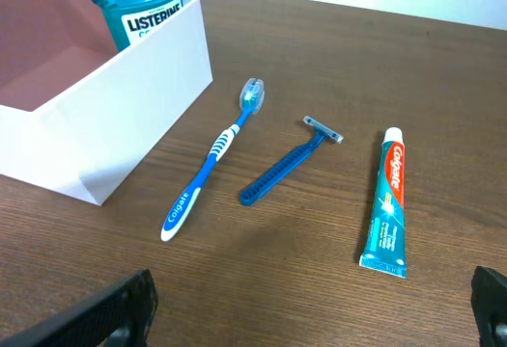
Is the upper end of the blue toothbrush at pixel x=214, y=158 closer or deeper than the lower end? deeper
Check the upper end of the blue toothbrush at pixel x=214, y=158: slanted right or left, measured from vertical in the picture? right
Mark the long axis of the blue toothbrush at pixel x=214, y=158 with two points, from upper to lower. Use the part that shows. x=264, y=82 and x=160, y=239
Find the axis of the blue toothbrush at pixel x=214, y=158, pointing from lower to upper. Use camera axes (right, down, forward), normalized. x=0.37, y=-0.72, z=0.59
